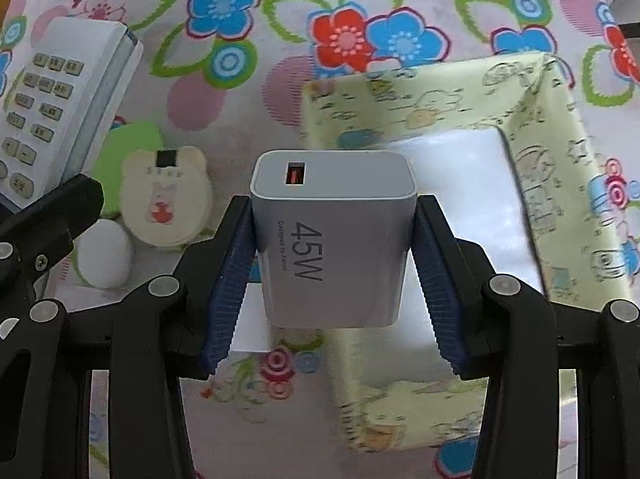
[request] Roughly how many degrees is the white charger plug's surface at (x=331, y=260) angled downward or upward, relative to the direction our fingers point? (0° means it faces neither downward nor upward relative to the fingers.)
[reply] 3° down
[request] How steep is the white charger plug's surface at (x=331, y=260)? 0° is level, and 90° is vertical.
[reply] 44°
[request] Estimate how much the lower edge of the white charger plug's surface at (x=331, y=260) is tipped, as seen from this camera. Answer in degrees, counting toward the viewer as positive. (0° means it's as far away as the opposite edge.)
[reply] -40
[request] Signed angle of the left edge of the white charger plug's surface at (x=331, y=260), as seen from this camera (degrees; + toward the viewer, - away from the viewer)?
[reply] -2
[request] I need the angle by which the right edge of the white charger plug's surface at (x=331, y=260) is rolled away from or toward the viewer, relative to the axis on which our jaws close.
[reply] 1° toward
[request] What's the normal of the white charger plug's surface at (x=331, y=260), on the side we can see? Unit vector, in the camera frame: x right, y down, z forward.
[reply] (-0.05, 0.61, -0.79)
